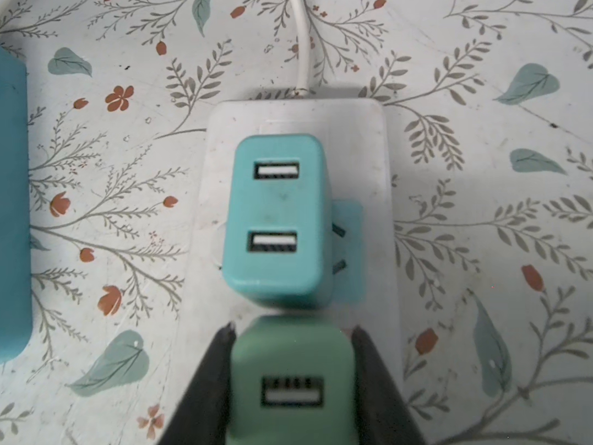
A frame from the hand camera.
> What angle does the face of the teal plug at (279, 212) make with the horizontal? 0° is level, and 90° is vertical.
0 deg
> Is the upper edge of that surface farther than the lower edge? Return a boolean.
true
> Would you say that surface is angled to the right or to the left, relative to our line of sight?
left
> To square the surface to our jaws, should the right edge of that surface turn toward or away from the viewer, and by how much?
turn it away from the viewer by 7 deg
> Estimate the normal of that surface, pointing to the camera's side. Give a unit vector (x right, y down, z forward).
[-0.11, -0.23, -0.97]
